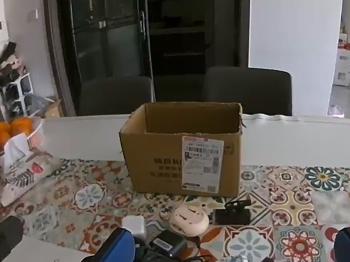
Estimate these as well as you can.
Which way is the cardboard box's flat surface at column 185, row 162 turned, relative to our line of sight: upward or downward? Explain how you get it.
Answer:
Normal (right, down, forward): x=-0.23, y=0.48, z=-0.85
Result: downward
